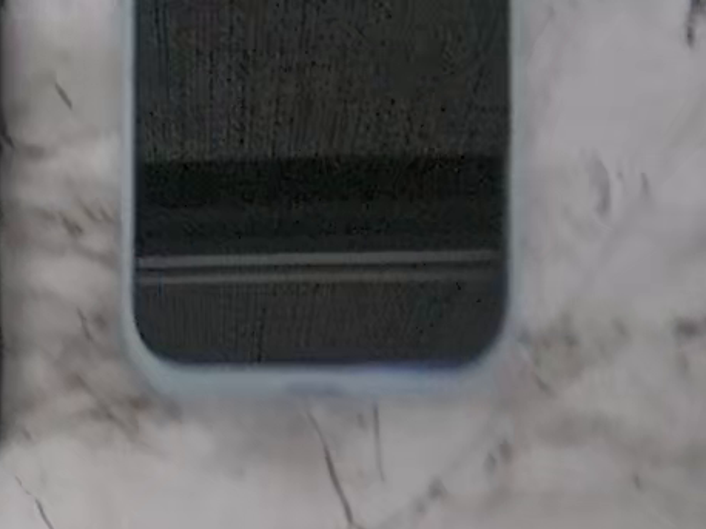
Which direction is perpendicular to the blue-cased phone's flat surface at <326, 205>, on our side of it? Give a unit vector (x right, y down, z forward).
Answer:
(0.14, -0.46, -0.88)
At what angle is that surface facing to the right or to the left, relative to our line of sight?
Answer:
To the right by 7°.
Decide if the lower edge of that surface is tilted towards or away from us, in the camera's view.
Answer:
Towards us.
